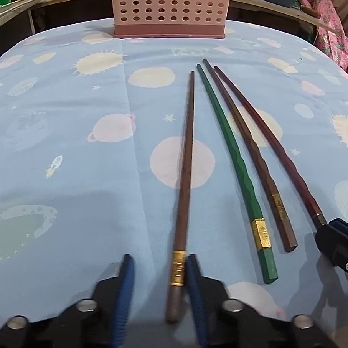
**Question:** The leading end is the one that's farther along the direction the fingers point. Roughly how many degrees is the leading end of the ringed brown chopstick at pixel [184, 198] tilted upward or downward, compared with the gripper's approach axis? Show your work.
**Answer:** Ends: upper [191, 71]; lower [171, 324]
Axis, lower to upper (right, down, forward): [0.09, -0.79, 0.61]
Fingers: [-0.07, -0.16, 0.98]
Result: Upward by 44°

